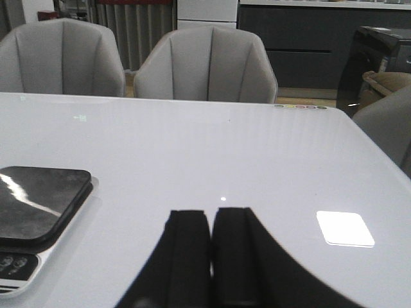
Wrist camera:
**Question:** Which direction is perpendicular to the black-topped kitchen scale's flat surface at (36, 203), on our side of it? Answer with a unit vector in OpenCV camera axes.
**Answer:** (0.02, -0.88, -0.47)

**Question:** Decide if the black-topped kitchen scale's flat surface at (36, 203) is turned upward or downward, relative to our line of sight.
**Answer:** Upward

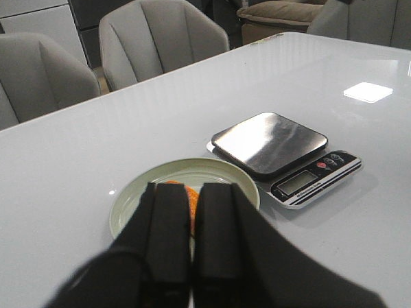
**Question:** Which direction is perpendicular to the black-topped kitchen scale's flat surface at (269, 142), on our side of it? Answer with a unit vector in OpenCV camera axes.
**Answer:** (-0.12, -0.82, -0.56)

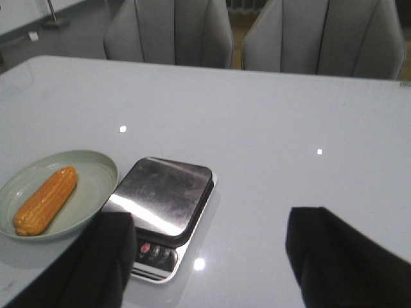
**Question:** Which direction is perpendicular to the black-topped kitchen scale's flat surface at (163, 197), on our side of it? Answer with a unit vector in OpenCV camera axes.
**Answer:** (-0.08, -0.78, -0.63)

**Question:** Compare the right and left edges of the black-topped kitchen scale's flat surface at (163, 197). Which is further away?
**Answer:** The left edge

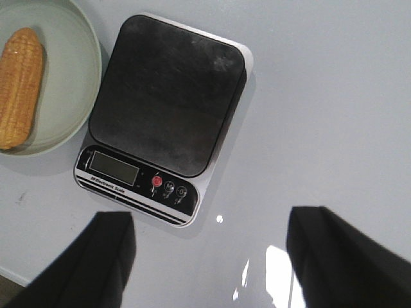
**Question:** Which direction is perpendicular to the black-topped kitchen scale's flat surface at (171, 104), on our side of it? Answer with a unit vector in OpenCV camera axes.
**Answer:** (-0.15, 0.02, -0.99)

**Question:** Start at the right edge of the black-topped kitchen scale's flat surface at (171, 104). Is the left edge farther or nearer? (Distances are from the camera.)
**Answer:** Farther

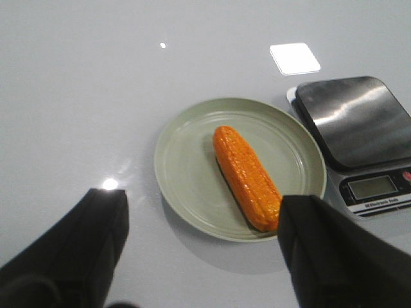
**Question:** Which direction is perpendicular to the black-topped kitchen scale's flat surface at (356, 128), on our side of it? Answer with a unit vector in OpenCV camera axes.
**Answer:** (0.09, -0.55, -0.83)

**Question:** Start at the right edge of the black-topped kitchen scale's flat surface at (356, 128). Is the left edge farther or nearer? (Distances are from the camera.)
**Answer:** Nearer

